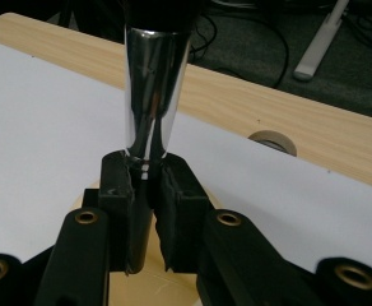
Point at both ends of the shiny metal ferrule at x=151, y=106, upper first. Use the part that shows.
x=158, y=28 and x=144, y=178
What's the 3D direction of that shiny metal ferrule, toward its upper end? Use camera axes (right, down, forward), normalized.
(0.16, -0.77, -0.62)
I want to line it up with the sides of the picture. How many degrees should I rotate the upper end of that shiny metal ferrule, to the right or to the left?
Turn it left by 5°
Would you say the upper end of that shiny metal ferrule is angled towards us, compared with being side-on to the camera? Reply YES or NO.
YES
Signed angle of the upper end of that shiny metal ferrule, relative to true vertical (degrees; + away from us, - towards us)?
18
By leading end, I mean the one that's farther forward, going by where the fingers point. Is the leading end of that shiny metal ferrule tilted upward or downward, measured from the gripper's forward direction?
Down
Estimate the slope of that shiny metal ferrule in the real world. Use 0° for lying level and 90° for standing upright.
69°
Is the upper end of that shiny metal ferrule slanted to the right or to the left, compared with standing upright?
Right
